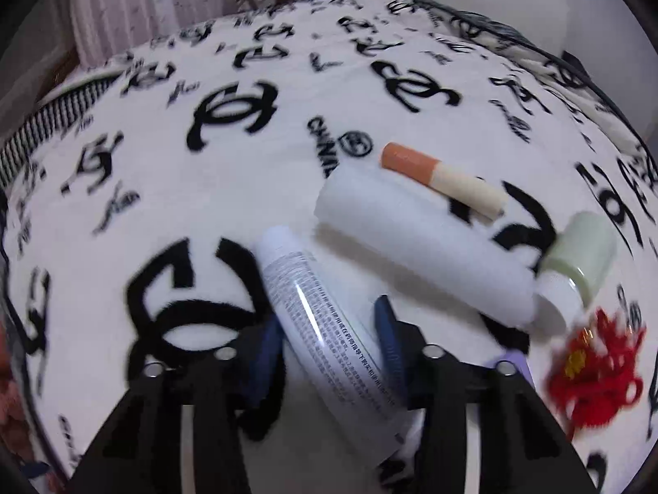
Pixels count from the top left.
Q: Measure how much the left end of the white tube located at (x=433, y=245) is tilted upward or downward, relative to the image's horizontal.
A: 32° up
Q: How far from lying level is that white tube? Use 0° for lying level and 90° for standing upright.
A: 5°
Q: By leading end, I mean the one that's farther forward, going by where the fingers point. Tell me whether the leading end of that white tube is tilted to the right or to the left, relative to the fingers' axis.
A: Left
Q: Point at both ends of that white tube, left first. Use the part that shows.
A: (x=325, y=183) and (x=535, y=314)
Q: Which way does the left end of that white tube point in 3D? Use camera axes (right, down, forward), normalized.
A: (-0.83, -0.51, 0.22)
